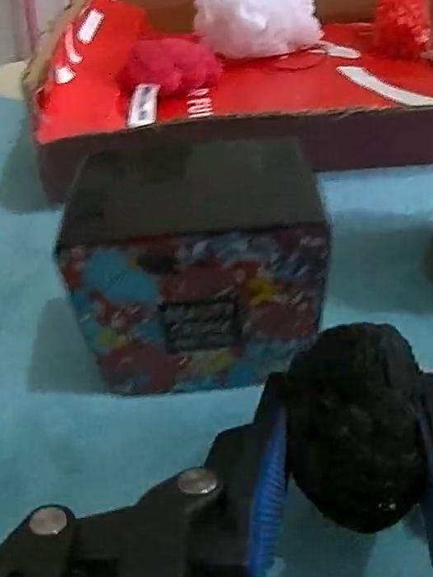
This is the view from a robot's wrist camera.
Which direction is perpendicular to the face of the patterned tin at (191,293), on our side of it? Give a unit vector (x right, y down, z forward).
(0.06, 0.72, -0.69)
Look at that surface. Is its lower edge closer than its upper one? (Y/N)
N
